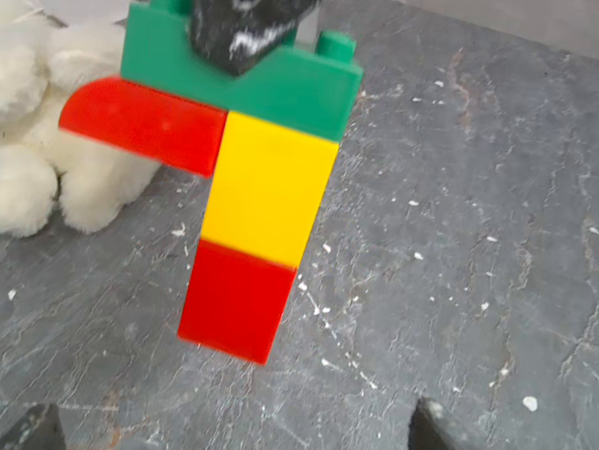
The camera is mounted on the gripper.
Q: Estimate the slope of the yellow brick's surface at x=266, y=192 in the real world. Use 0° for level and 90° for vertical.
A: 69 degrees.
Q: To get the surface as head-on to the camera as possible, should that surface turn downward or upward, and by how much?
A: Turn it 20 degrees up.
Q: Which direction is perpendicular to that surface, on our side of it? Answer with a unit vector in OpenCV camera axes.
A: (-0.02, 0.40, -0.91)
